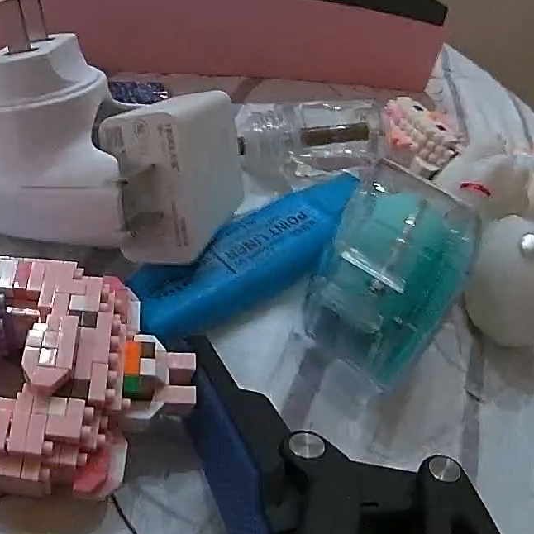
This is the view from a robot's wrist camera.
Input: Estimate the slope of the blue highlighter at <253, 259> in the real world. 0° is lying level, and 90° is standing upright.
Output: 4 degrees
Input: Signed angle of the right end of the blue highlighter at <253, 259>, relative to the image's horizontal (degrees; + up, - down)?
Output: 35
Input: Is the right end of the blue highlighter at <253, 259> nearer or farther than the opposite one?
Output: Farther
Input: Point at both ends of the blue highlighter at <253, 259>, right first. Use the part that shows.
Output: <358, 181> and <143, 331>
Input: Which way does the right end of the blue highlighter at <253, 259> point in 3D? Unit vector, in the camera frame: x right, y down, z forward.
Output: [0.64, -0.44, 0.63]
